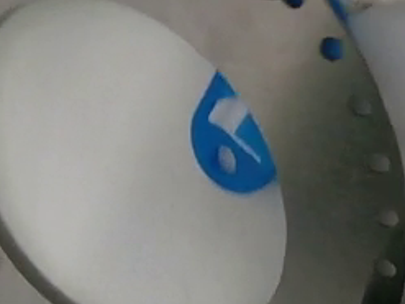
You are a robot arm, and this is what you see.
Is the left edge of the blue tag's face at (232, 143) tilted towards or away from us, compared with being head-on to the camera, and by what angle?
Away by 32 degrees.
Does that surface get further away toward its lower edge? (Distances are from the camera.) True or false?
True.
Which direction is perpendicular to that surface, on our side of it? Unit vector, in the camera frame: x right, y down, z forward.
(-0.55, 0.27, -0.79)
